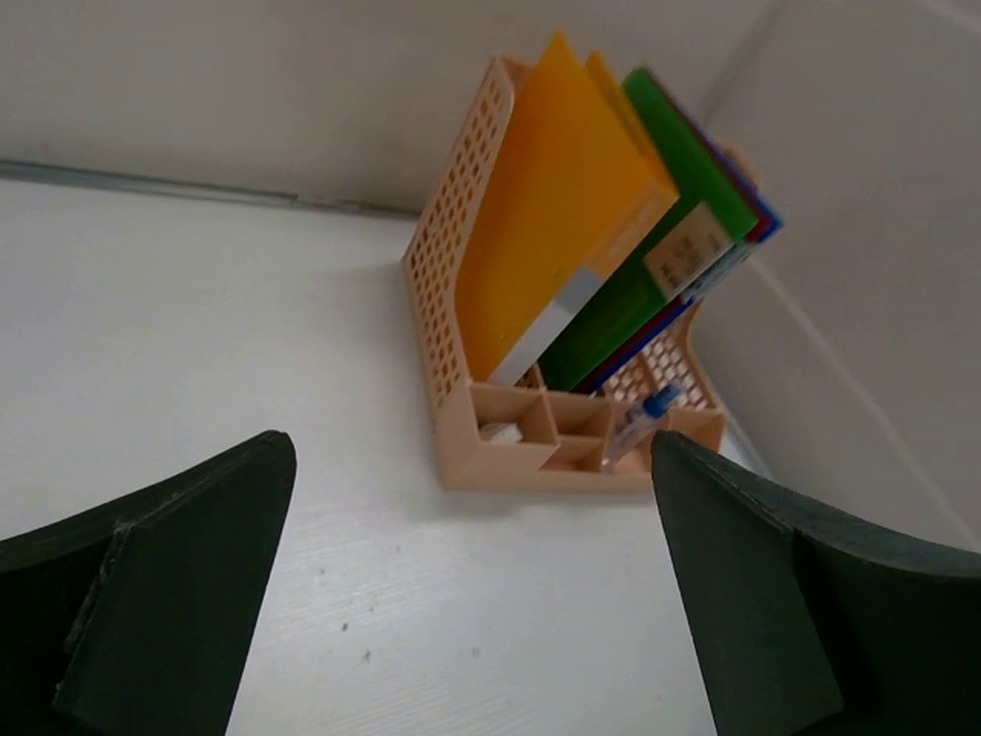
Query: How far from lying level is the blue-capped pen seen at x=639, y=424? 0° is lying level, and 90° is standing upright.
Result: 88°
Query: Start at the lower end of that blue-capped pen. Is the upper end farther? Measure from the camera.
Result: Nope
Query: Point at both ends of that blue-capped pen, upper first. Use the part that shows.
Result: x=677, y=383 and x=602, y=464
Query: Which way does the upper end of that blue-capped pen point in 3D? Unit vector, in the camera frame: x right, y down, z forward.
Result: [0.35, -0.63, -0.69]
